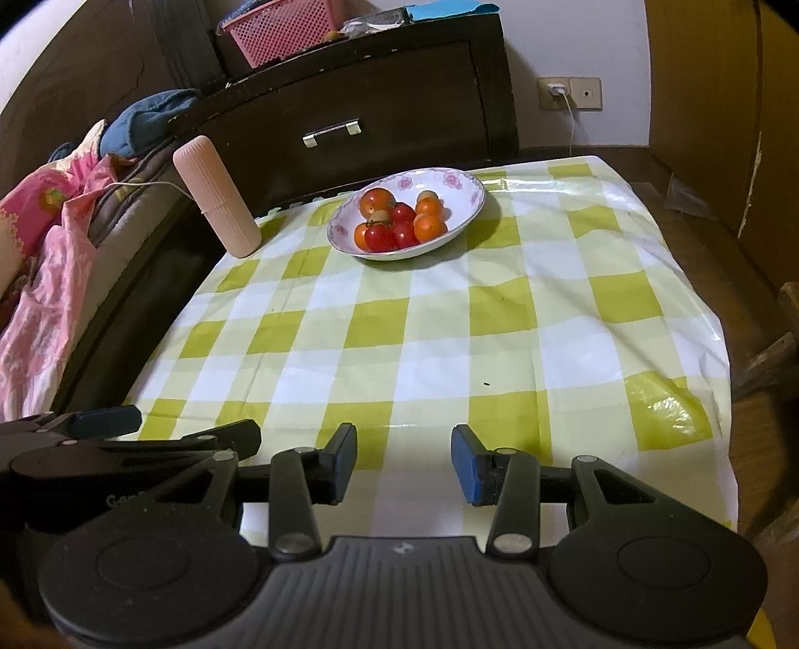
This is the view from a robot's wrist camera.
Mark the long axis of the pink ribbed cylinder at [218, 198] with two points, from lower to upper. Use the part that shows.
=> [250, 254] and [188, 142]
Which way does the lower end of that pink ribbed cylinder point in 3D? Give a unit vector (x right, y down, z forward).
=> (0.26, 0.68, 0.68)
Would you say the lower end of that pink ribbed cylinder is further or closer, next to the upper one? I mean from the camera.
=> further
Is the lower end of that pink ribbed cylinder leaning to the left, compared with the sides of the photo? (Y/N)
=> N
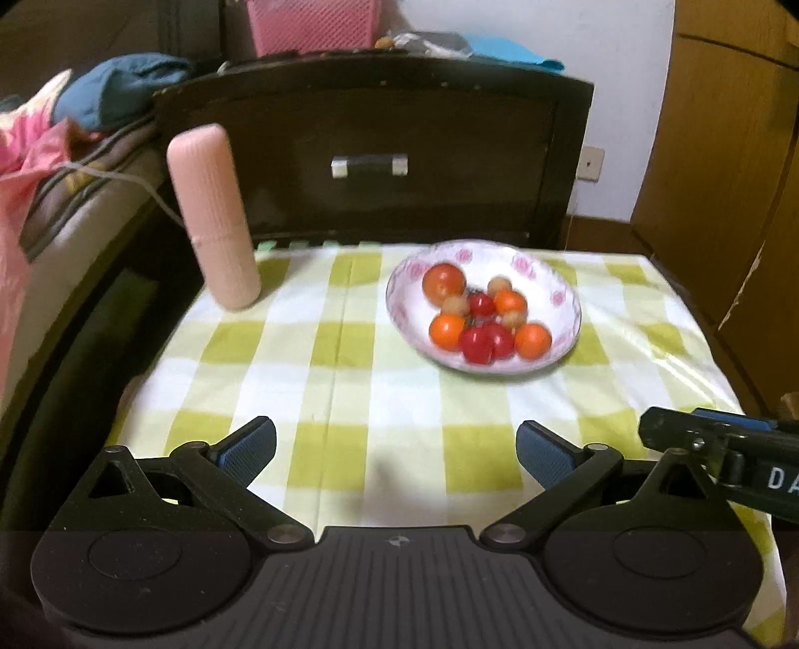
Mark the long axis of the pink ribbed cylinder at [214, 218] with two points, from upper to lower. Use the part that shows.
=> [193, 129] and [242, 307]
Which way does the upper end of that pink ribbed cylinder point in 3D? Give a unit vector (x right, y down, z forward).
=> (0.00, -0.73, -0.68)
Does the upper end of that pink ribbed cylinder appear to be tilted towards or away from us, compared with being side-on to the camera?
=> towards
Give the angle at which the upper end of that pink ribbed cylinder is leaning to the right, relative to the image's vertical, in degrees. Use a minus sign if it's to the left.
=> -15
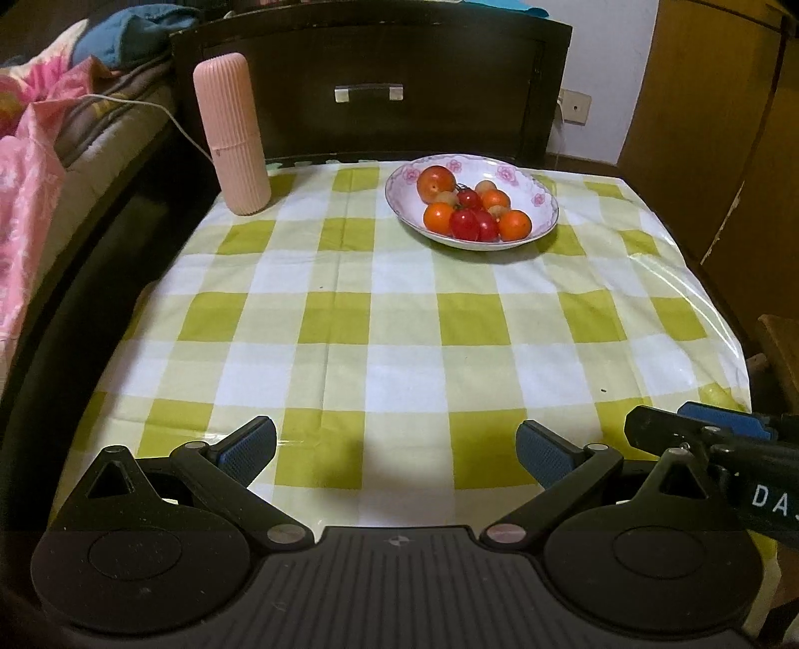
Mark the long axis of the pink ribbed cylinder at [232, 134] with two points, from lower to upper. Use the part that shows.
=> [250, 214] and [220, 56]
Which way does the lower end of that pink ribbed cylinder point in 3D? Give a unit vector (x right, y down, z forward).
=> (-0.03, 0.65, 0.76)
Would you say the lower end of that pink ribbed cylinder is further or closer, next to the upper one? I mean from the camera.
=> further
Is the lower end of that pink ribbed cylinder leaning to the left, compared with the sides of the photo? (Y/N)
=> N
